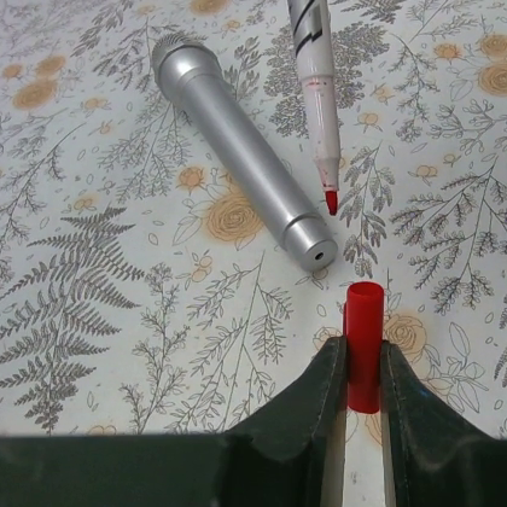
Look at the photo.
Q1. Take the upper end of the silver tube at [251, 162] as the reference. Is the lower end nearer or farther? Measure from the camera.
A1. nearer

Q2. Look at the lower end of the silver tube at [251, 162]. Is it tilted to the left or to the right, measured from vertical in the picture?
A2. to the right

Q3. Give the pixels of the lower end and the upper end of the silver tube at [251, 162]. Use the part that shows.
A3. [324, 266] and [163, 37]

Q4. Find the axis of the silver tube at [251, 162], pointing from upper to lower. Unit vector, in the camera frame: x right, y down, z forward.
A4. (0.41, 0.69, -0.59)

